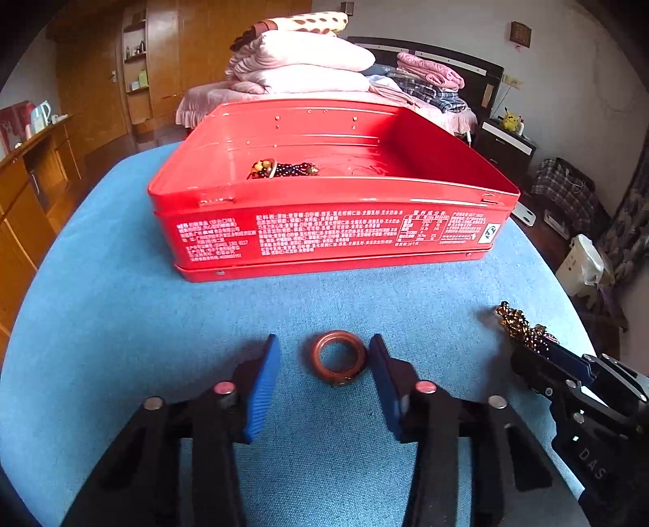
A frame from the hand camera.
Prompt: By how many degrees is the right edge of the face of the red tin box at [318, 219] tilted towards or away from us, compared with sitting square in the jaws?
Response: 9° away

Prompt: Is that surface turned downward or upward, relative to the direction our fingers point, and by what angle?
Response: 35° down

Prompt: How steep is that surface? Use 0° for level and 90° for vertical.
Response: 90°

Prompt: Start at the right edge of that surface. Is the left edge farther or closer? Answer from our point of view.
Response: closer

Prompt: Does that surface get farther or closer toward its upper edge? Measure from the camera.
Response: closer

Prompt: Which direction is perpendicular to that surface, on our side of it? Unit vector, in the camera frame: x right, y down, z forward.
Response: [0.17, 0.73, -0.67]

